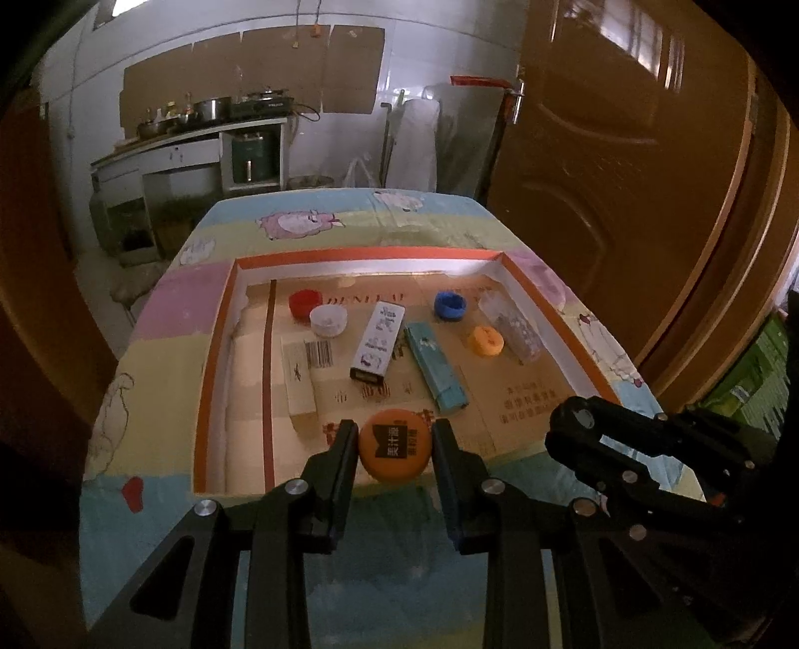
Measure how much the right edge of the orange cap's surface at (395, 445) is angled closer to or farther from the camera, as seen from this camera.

2° farther

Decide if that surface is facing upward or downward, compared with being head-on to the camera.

Up

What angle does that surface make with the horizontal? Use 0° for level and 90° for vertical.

14°

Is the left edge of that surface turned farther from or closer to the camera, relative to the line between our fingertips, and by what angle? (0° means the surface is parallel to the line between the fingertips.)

1° closer

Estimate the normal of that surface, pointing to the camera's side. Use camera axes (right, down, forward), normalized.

x=0.05, y=-0.59, z=-0.81

